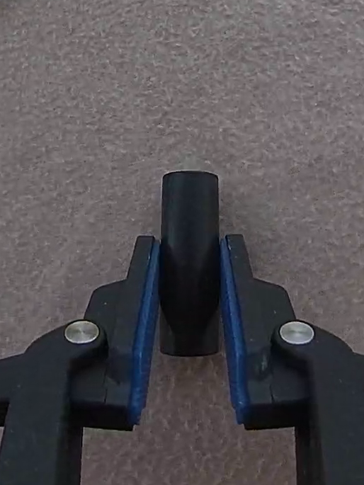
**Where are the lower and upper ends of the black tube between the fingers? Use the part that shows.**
column 190, row 357 and column 189, row 170

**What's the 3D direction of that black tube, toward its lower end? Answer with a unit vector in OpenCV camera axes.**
(0.00, 1.00, -0.06)

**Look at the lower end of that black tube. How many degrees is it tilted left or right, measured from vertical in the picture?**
0 degrees

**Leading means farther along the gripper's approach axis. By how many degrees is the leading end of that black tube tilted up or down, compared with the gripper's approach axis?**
Up by 58 degrees

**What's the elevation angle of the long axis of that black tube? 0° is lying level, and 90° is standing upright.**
1 degree

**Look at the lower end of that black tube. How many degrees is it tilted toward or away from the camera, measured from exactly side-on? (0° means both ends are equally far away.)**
Toward by 1 degree

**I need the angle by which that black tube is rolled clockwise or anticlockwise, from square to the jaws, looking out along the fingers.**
0 degrees

